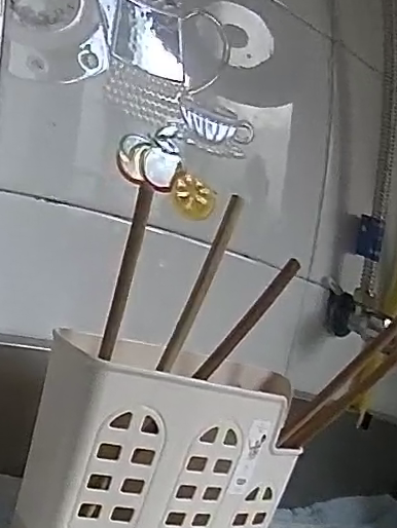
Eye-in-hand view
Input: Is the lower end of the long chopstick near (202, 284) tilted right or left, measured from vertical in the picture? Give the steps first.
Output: Ends: lower (161, 372); upper (238, 195)
Result: left
